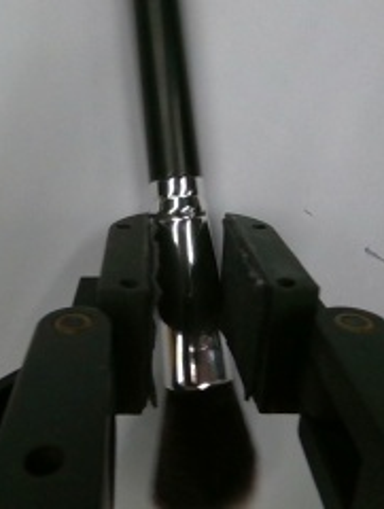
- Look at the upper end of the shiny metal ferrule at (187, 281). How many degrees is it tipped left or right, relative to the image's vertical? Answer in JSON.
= {"direction": "left", "degrees": 4}
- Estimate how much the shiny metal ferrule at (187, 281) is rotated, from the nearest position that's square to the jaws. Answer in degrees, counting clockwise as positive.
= -4
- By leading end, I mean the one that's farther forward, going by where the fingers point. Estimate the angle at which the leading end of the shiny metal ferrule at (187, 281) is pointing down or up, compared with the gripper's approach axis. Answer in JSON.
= {"direction": "up", "degrees": 71}
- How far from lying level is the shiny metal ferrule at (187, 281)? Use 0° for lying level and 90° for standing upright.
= 4 degrees
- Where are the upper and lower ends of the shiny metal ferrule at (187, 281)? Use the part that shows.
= (179, 176) and (194, 389)
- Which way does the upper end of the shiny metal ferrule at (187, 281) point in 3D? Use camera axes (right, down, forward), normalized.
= (-0.07, -1.00, 0.02)
